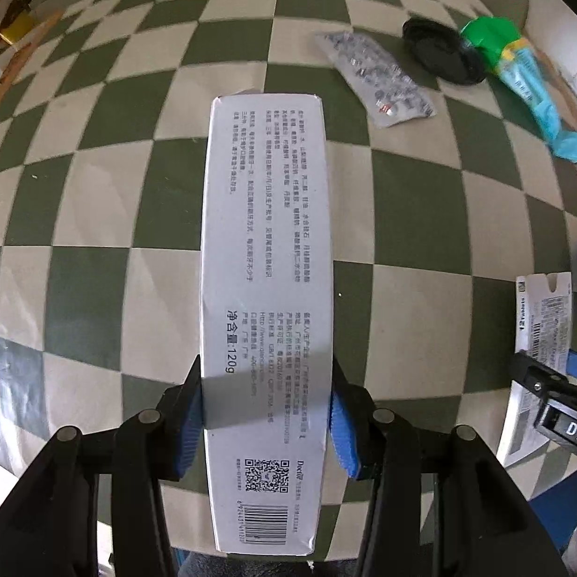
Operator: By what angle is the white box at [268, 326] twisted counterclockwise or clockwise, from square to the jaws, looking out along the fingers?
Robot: 1 degree counterclockwise.
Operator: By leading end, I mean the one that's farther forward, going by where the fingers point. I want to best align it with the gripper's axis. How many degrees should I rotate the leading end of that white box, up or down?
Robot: Turn it 70 degrees down.
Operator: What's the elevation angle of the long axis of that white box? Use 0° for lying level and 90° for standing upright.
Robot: 0 degrees.
